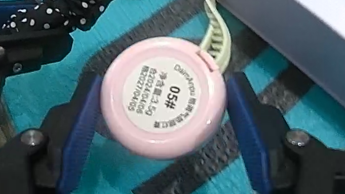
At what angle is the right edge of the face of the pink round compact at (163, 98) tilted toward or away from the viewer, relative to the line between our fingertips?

9° toward

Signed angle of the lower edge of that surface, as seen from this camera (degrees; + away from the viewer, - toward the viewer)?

-12

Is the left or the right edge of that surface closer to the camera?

Right

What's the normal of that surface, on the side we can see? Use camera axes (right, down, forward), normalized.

x=-0.13, y=-0.21, z=-0.97

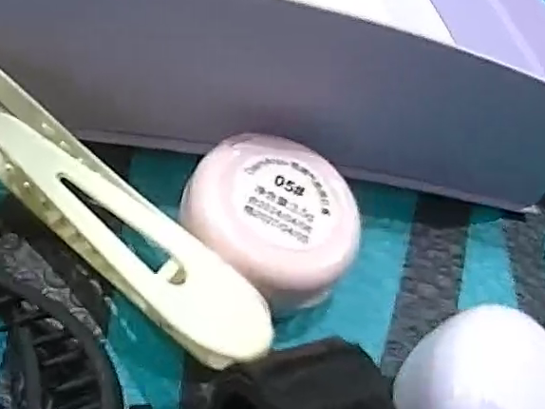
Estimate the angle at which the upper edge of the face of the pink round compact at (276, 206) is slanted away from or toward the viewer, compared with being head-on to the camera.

34° away

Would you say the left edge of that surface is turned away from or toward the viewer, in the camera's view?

Toward

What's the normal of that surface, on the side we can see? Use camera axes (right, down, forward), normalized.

x=0.33, y=-0.53, z=-0.78

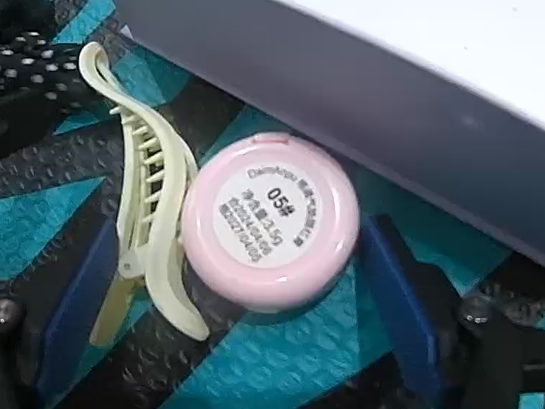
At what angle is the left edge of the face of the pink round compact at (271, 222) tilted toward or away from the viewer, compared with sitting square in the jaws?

14° away

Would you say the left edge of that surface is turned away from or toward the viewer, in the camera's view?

Away

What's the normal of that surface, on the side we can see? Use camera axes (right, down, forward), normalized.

x=-0.16, y=-0.23, z=-0.96

